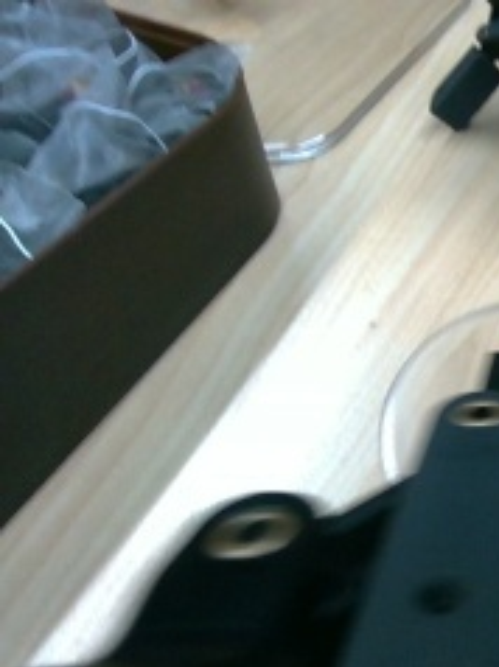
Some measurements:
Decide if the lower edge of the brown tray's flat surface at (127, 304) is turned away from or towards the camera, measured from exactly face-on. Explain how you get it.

Normal (right, down, forward): (0.81, 0.28, -0.51)
Result: away

